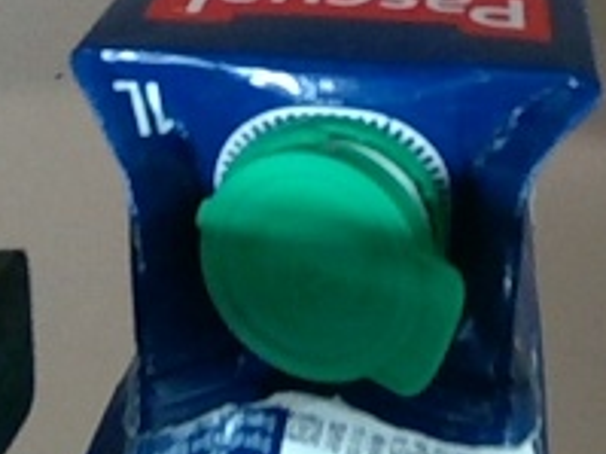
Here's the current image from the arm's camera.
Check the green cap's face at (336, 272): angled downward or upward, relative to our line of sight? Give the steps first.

Normal (right, down, forward): (-0.23, 0.46, -0.86)
Result: Downward.

